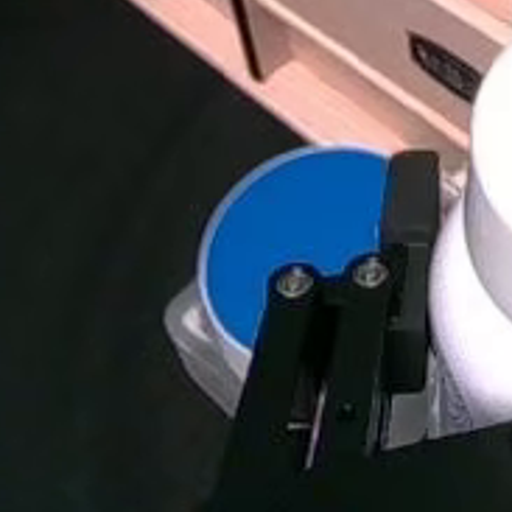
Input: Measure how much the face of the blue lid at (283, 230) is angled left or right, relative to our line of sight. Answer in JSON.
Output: {"direction": "left", "degrees": 12}
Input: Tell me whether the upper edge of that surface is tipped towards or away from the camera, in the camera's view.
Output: away
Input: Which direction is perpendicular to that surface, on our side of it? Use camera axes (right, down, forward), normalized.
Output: (-0.20, -0.51, -0.83)
